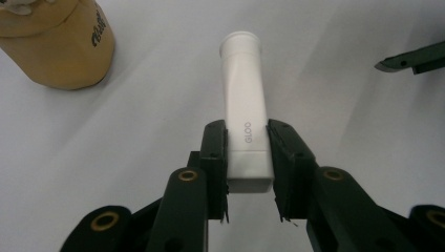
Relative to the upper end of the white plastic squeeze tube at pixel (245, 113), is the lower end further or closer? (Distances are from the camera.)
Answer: Closer.
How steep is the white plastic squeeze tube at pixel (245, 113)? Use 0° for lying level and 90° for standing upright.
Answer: 2 deg.
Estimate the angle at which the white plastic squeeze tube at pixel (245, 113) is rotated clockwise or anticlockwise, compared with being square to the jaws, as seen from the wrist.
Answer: Anticlockwise by 4 deg.
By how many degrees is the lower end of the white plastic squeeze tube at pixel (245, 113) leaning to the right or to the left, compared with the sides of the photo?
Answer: Right by 6 deg.
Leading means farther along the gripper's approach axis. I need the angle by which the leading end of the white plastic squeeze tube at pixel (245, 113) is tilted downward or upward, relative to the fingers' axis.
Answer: Up by 47 deg.
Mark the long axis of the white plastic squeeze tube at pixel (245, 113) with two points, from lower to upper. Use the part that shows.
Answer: (253, 193) and (236, 31)
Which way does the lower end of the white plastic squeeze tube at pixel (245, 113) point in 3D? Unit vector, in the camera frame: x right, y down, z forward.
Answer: [0.05, 0.90, -0.43]
